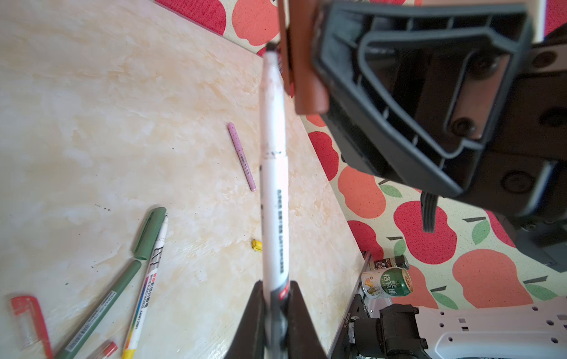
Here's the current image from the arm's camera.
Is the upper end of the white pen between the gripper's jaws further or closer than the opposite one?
closer
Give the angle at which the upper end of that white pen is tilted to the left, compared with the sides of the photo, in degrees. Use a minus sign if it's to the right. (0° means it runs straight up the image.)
2
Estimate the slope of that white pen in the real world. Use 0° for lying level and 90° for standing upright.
29 degrees
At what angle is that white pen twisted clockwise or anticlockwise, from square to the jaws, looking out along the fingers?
2 degrees anticlockwise
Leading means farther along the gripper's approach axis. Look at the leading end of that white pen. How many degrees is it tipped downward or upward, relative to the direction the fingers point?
75 degrees up
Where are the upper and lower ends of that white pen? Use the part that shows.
269,43 and 279,358
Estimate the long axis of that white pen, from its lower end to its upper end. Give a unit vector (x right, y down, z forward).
[-0.02, -0.97, -0.23]
